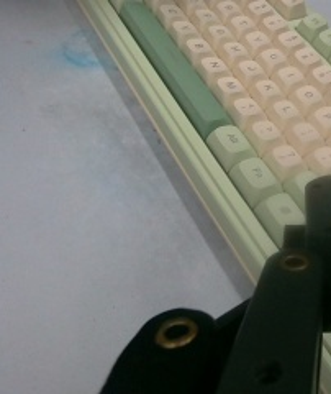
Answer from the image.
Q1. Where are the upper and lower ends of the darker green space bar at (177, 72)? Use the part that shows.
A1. (126, 1) and (220, 132)

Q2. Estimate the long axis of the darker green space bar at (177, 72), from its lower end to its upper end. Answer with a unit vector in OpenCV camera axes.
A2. x=-0.40, y=-0.73, z=0.55

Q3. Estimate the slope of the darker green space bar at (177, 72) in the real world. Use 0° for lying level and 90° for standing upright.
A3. 0 degrees

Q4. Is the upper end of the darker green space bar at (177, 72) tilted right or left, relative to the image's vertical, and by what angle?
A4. 36 degrees left

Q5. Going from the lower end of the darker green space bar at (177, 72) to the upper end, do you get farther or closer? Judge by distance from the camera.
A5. Farther

